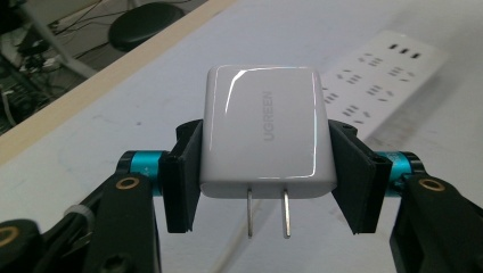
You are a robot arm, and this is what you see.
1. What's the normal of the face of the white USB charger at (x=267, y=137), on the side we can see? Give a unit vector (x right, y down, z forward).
[-0.02, -0.42, -0.91]
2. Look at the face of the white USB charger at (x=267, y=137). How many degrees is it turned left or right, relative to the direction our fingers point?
1 deg left
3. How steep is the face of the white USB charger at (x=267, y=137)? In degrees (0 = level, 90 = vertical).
13 deg
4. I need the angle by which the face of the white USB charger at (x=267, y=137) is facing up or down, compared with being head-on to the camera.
25 deg up
